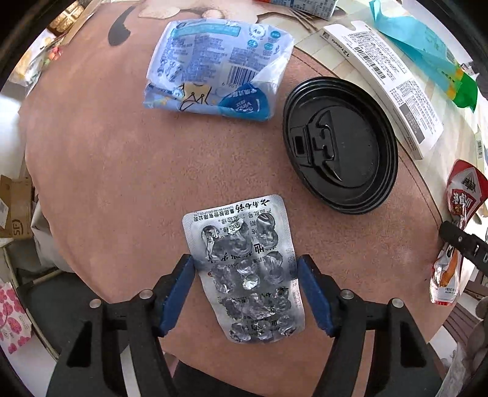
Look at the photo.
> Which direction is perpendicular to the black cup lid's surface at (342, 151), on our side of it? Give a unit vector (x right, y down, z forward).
[-0.02, -0.01, -1.00]
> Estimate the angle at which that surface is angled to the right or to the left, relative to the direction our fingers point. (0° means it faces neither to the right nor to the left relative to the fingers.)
1° to the left
